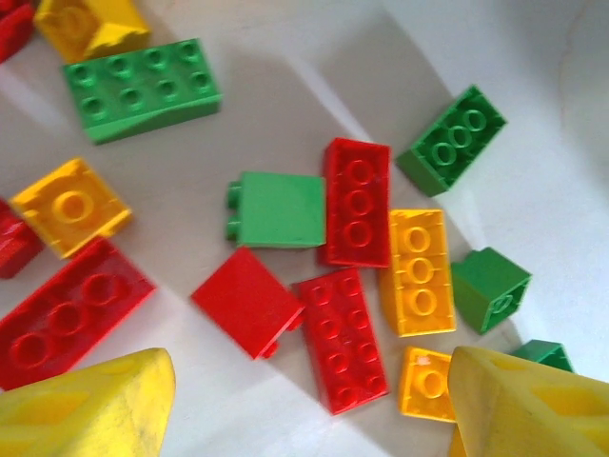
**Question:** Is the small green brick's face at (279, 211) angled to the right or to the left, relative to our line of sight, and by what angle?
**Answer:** 12° to the right

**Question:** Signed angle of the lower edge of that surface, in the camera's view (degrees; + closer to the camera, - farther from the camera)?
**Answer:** 12

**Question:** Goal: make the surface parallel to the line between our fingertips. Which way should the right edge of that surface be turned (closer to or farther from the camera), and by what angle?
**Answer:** turn it 16° closer to the camera

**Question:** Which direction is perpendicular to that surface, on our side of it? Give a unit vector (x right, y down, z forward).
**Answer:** (0.27, -0.16, -0.95)

